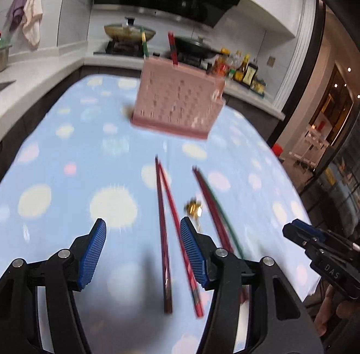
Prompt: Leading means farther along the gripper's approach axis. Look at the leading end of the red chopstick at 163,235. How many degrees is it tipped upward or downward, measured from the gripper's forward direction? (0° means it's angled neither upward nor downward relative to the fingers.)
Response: up by 33°

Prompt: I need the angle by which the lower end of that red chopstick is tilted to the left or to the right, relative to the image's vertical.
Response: right by 5°

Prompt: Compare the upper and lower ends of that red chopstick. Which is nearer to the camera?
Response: lower

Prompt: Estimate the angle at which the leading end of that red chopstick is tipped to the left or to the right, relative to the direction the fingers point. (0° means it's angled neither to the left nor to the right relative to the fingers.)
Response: left by 1°

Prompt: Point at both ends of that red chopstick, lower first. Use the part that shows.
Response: 168,313 and 155,156

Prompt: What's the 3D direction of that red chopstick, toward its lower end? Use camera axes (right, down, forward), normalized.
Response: (0.16, 0.75, -0.64)

